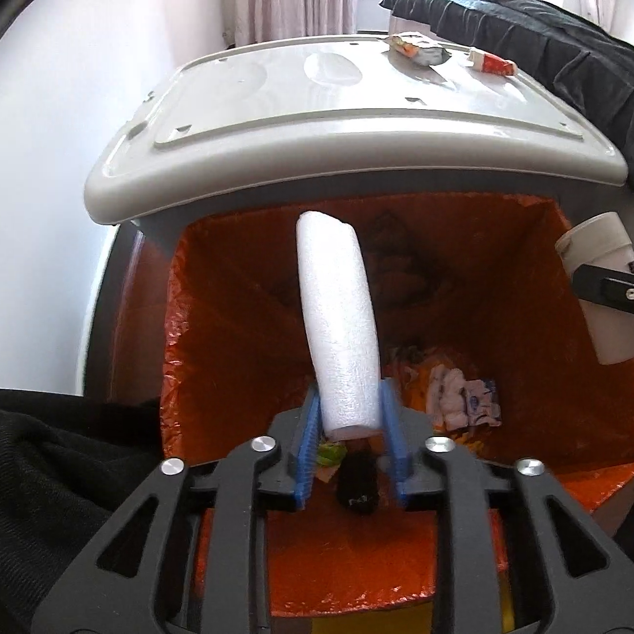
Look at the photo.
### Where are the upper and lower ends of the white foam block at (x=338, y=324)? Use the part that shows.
(x=324, y=209) and (x=355, y=438)

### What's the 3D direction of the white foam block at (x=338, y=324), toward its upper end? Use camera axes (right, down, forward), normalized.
x=-0.09, y=-0.88, z=0.46

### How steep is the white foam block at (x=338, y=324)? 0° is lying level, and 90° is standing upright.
1°

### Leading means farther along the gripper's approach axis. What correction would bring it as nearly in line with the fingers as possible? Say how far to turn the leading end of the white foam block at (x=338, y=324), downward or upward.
turn it downward by 48°

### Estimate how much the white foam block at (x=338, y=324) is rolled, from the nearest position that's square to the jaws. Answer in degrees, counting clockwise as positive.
-11

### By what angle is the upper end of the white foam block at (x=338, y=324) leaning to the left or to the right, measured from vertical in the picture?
to the left by 8°

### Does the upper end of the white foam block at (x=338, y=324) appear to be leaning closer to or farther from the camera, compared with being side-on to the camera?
farther from the camera

